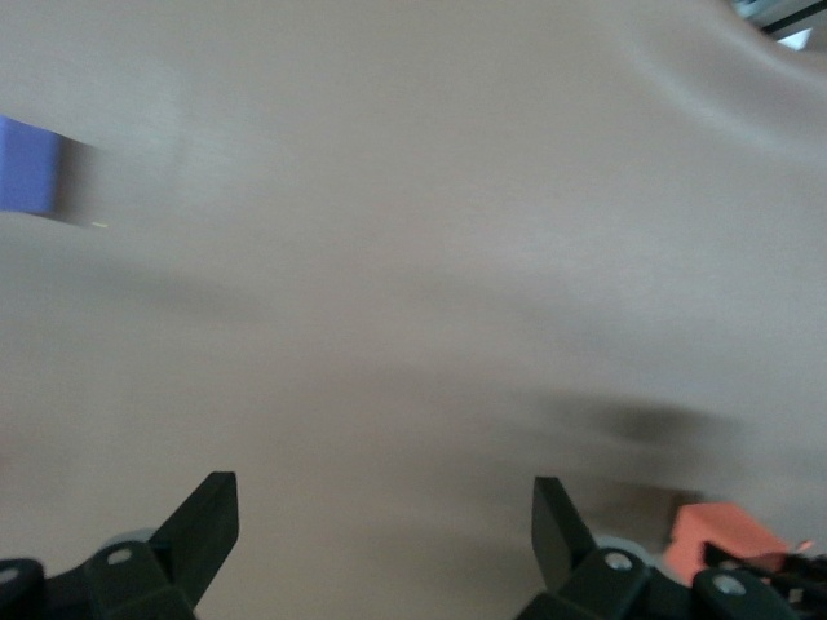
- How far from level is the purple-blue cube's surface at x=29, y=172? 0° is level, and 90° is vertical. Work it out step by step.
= Normal (right, down, forward): x=0.97, y=0.20, z=0.16
Up: x=0.11, y=0.18, z=-0.98
Result: 89 degrees
